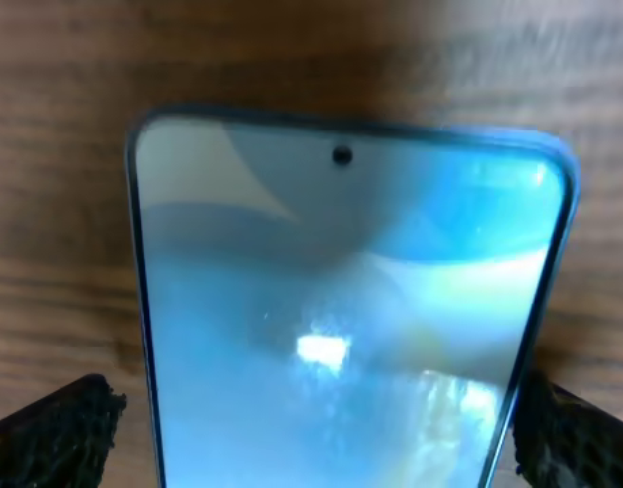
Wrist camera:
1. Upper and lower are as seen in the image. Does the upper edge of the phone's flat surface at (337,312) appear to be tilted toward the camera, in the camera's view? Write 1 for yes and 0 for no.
1
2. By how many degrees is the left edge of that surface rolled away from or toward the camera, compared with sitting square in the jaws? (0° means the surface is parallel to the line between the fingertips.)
6 degrees away
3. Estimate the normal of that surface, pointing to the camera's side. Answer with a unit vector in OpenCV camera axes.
[-0.13, 0.38, -0.92]
